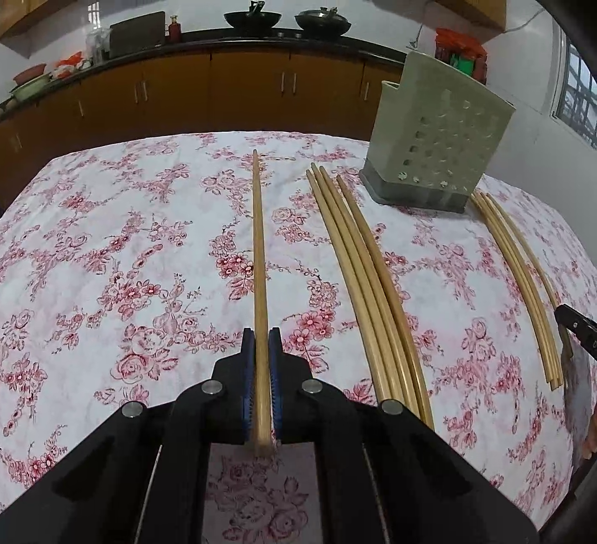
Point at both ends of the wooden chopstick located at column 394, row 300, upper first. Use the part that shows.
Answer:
column 337, row 175 and column 429, row 430
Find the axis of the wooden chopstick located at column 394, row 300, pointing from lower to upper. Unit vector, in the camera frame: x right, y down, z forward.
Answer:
[-0.14, -0.78, 0.61]
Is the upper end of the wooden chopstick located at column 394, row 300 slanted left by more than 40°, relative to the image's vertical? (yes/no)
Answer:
no
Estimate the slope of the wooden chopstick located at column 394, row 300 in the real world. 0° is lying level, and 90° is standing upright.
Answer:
0°
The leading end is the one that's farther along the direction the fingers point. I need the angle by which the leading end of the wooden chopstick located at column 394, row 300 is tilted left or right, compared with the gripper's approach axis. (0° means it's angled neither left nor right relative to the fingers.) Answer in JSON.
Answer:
{"direction": "left", "degrees": 3}
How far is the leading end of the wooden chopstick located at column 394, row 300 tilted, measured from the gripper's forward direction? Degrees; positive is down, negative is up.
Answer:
-36
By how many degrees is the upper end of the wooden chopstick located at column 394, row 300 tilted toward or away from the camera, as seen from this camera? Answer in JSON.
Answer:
{"direction": "away", "degrees": 34}
